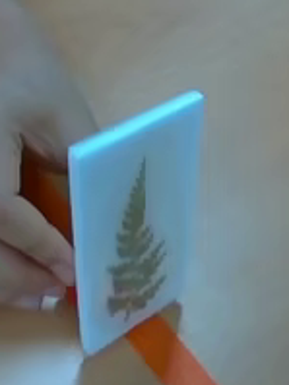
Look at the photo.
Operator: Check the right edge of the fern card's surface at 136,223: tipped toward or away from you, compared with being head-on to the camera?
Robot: Away.
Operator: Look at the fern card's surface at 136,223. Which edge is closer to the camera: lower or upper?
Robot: Upper.
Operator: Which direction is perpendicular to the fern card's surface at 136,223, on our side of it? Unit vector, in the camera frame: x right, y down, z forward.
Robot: (0.62, 0.54, -0.56)
